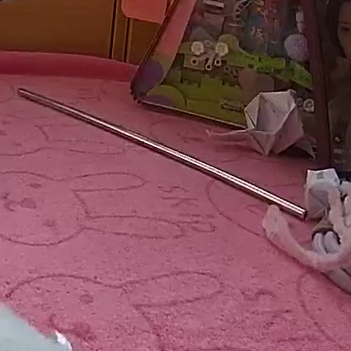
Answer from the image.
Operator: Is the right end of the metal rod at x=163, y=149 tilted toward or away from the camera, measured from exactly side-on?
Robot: Toward the camera
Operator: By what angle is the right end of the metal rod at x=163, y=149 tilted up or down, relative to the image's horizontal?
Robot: Down by 23 deg
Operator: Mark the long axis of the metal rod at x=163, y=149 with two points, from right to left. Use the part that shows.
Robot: x=305, y=216 and x=17, y=90
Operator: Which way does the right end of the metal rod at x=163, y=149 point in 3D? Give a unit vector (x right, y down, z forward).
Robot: [0.79, 0.36, -0.50]
